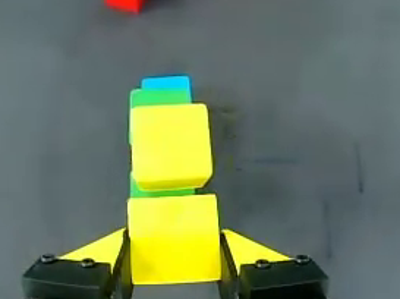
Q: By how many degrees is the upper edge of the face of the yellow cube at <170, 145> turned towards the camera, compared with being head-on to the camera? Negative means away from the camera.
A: -15
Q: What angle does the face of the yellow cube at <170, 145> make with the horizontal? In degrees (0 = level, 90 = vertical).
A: 0°
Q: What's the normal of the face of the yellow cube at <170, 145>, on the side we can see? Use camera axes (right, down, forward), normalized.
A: [0.08, -0.25, -0.96]
